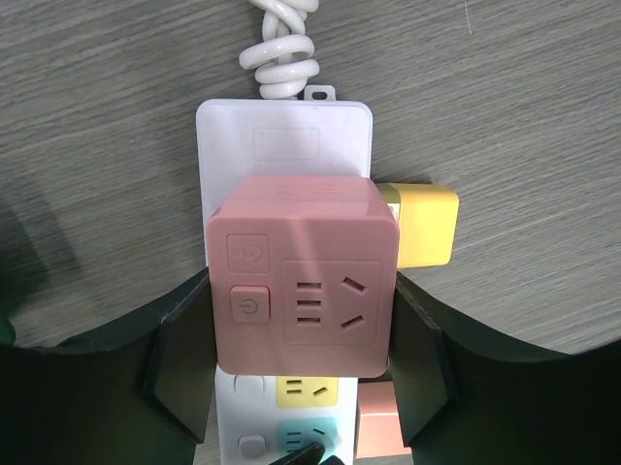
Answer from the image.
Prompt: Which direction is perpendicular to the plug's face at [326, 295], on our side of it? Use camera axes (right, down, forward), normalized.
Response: x=-0.03, y=0.33, z=-0.94

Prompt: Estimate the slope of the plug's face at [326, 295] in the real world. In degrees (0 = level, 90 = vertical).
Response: 8 degrees

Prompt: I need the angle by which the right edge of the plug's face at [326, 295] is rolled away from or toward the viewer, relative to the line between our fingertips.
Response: toward by 2 degrees

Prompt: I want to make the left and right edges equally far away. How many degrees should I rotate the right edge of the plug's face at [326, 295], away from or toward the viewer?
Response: 0 degrees

